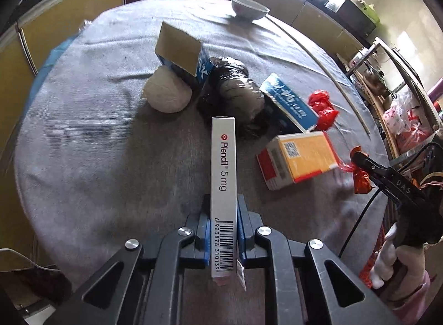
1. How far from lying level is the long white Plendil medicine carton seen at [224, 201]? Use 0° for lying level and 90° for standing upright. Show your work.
Ends: lower [223, 284]; upper [223, 116]
Axis, upper to lower (right, down, forward): (0.00, 0.96, -0.29)
Up: (0.28, -0.35, -0.89)
Result: 5 degrees.
